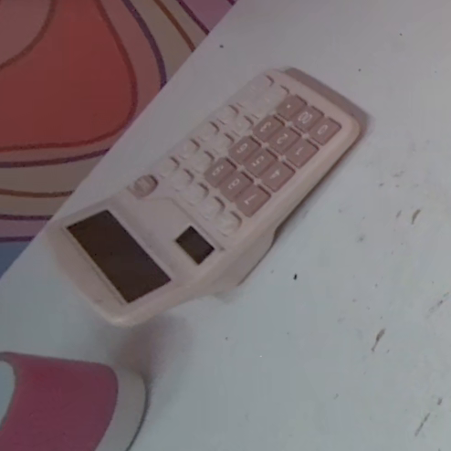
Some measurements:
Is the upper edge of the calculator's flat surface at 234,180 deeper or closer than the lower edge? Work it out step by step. Normal (right, down, forward): x=-0.66, y=-0.49, z=-0.57
Result: deeper
